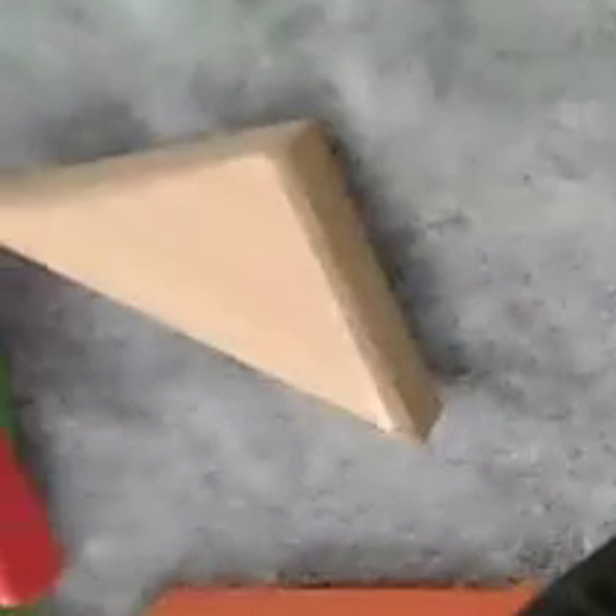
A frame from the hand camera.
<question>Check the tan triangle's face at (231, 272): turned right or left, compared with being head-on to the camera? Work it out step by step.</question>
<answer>Normal (right, down, forward): (-0.39, 0.48, -0.78)
Result: Left</answer>
